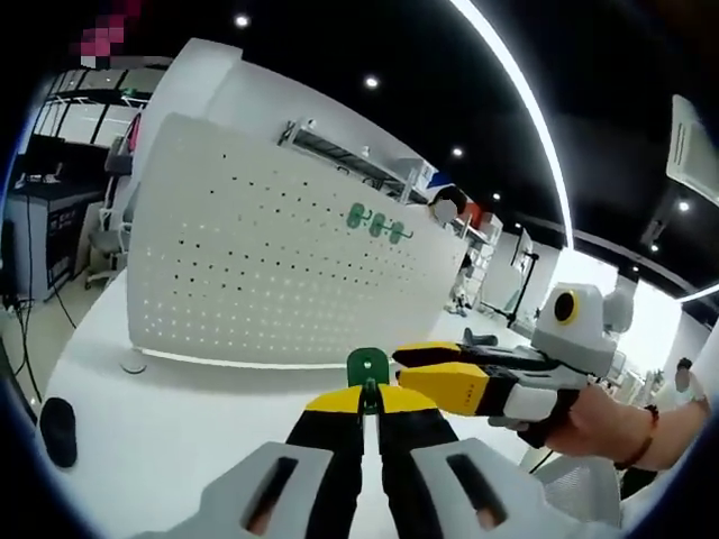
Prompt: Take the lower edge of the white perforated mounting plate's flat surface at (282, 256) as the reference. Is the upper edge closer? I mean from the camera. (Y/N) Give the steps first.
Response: Normal (right, down, forward): x=0.52, y=0.32, z=-0.79
Result: Y

